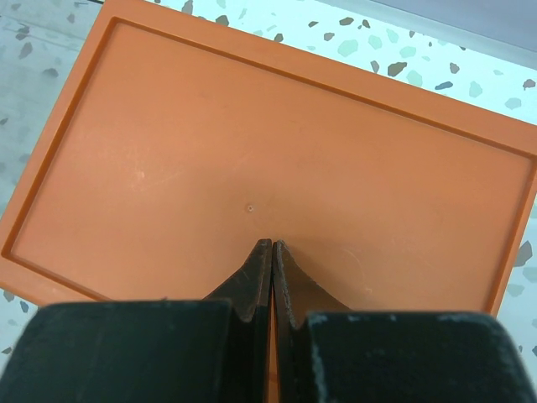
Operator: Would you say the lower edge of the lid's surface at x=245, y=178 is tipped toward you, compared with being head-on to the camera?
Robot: Yes.
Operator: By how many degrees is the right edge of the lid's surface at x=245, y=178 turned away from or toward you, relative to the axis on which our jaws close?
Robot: 5 degrees toward me.
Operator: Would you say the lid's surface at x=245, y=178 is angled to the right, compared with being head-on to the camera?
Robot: No.
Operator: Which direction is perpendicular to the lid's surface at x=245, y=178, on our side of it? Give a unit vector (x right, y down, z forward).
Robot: [-0.11, -0.14, -0.98]
